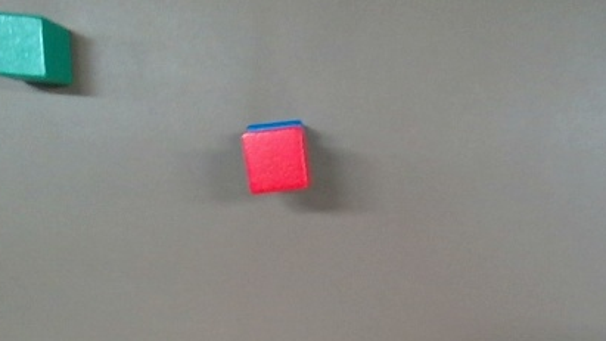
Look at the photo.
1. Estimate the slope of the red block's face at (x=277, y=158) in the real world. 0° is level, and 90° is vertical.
9°.
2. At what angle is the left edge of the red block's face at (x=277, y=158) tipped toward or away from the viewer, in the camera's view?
12° away.
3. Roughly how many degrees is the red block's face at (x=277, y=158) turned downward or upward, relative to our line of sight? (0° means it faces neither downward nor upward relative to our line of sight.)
6° down.
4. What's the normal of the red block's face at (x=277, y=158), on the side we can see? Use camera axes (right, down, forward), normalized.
(-0.17, 0.11, -0.98)
